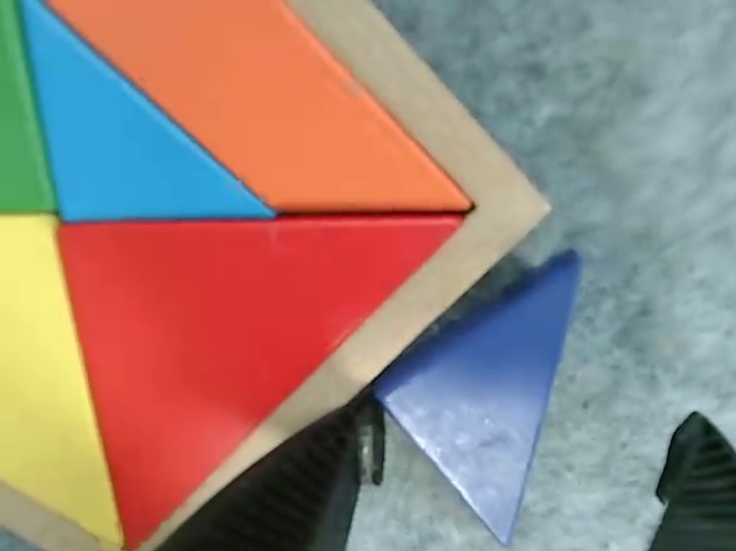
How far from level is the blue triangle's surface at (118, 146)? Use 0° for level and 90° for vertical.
1°.
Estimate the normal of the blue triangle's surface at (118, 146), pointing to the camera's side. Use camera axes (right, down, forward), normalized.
[-0.03, 0.27, -0.96]
